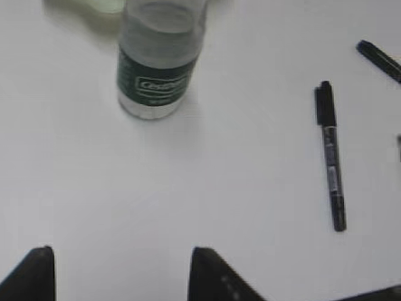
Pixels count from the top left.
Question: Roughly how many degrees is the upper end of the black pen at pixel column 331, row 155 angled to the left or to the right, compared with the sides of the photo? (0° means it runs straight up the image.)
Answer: To the left by 7 deg

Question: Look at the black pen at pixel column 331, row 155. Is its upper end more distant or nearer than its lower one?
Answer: More distant

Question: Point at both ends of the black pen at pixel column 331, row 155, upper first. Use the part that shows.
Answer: column 322, row 81 and column 340, row 230

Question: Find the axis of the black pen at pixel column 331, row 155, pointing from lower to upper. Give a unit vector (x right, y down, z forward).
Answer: [0.01, -0.89, 0.45]

